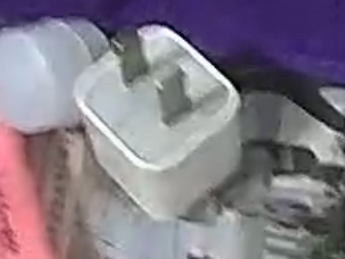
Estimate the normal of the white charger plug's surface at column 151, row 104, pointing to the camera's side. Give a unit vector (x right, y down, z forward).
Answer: [-0.06, -0.39, -0.92]
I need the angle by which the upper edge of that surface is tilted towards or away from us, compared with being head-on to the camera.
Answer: away by 24 degrees
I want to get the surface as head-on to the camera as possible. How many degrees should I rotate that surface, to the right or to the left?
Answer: turn it right by 5 degrees
